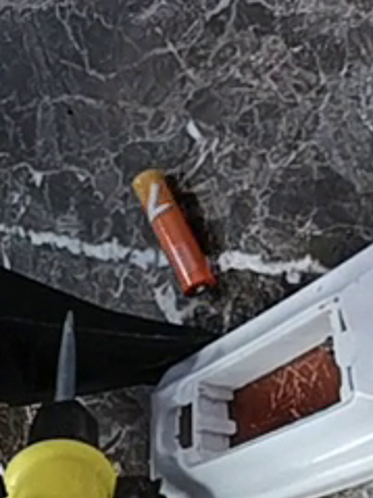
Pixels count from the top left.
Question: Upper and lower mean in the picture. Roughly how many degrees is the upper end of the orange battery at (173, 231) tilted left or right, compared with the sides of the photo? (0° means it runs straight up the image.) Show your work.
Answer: Ends: upper (143, 172); lower (202, 291)
Result: 27° left

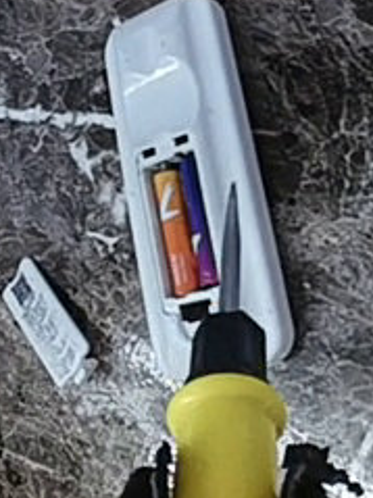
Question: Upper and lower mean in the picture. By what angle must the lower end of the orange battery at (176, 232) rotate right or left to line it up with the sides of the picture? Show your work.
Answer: Ends: lower (188, 295); upper (164, 169)
Result: turn it 11° left

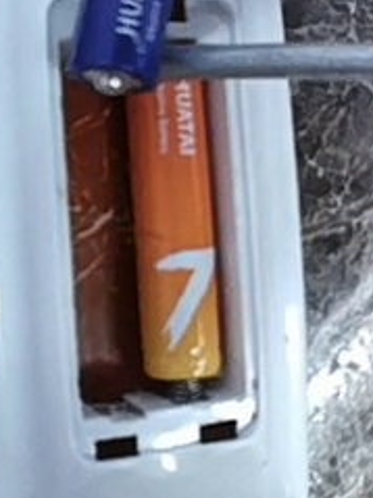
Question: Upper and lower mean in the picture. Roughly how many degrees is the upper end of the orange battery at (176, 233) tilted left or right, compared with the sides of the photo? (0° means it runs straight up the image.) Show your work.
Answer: Ends: upper (168, 82); lower (182, 384)
Result: 3° left

